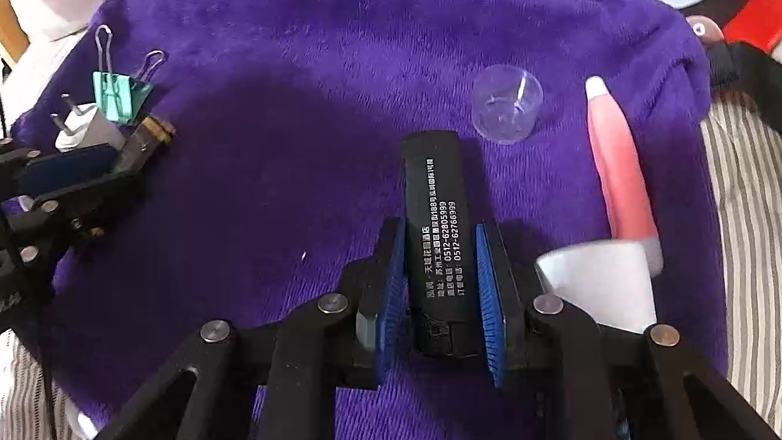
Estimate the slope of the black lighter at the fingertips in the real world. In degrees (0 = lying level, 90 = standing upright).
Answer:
2 degrees
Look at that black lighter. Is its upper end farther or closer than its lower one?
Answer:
farther
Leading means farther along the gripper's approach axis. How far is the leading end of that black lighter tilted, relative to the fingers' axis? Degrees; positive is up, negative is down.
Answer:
43
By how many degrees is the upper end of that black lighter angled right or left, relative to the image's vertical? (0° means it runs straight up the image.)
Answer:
left by 4 degrees
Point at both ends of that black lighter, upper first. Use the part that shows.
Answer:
[433, 130] and [449, 370]
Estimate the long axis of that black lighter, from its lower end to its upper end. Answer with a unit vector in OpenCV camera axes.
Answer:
(-0.01, -0.94, 0.33)
